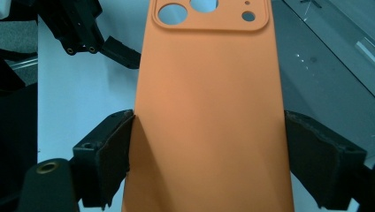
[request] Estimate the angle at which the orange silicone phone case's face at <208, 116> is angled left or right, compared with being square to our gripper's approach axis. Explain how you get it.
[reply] Normal (right, down, forward): [-0.03, -0.24, -0.97]
Fingers: [-0.01, -0.31, 0.95]
Result: 3° left.
